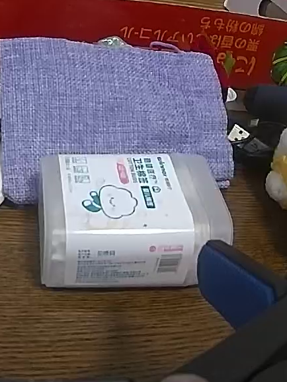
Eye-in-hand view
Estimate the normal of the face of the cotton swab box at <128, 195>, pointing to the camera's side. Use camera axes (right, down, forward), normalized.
[0.17, -0.74, -0.65]
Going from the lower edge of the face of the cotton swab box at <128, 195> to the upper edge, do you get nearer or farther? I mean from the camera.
Farther
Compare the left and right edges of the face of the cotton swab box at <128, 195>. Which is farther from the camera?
Right
